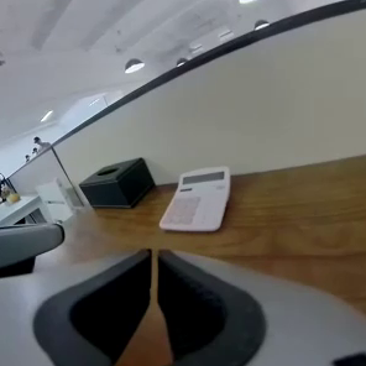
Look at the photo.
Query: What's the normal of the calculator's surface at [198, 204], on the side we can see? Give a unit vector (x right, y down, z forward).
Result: x=-0.42, y=-0.71, z=-0.56
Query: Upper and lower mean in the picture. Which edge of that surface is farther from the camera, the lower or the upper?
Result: The upper edge
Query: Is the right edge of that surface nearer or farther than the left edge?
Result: Nearer
